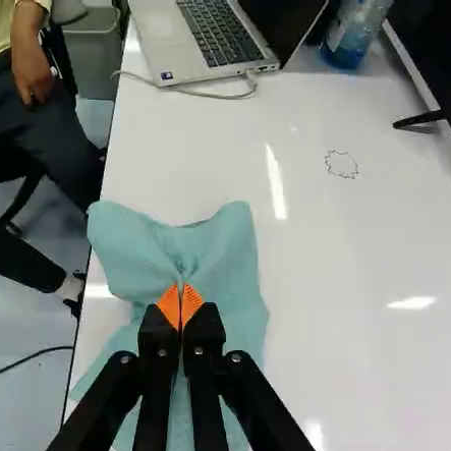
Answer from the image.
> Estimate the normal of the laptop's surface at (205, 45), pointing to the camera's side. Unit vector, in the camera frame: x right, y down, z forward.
[0.17, -0.48, -0.86]
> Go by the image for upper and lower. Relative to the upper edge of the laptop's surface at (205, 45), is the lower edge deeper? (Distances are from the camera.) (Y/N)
N
